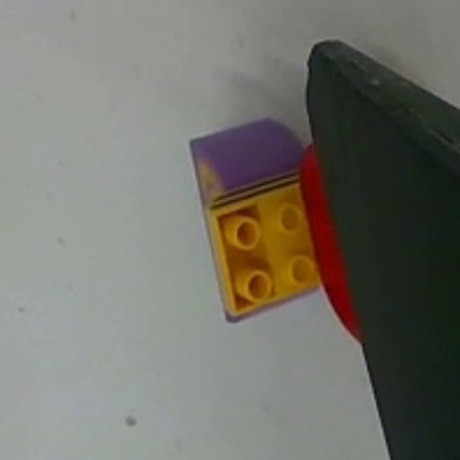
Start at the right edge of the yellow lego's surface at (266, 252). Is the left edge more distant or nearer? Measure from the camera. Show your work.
Normal (right, down, forward): [0.31, 0.16, -0.94]
Result: Nearer.
